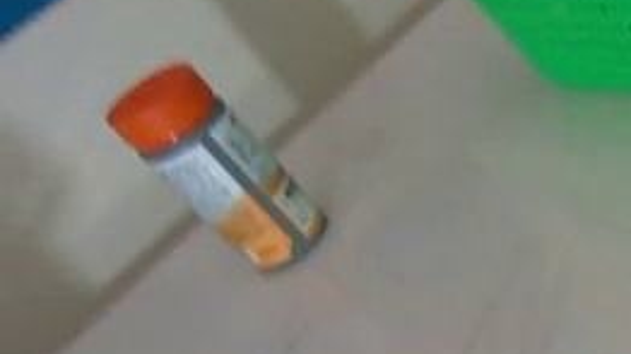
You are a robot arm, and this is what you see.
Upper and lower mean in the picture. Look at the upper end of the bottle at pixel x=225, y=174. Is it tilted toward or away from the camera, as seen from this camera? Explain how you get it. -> Ends: upper x=139, y=83; lower x=302, y=256
Axis, lower to upper (right, down, forward): (-0.57, -0.73, -0.36)
Result: toward
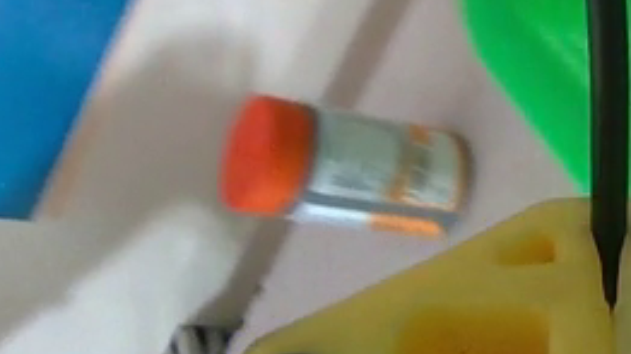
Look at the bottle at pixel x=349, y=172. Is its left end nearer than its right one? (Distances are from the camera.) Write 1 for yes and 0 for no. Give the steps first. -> Ends: left x=225, y=154; right x=468, y=188
Axis, right to left (right, down, forward): (-0.90, -0.15, -0.41)
Result: 1
